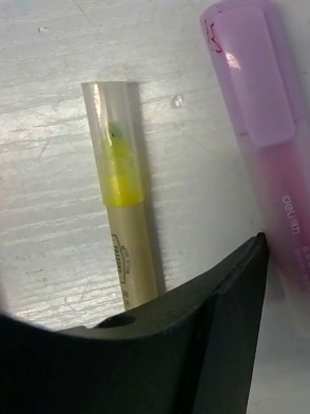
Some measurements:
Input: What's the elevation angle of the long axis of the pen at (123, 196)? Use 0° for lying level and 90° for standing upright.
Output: 4 deg
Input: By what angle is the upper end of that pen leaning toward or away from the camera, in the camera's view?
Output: 15 deg toward the camera
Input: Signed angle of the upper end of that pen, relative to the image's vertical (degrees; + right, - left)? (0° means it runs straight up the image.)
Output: -10
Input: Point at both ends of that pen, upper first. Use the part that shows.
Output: (104, 82) and (142, 305)
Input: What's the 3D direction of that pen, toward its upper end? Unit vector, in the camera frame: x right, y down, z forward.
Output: x=-0.13, y=-0.95, z=-0.28
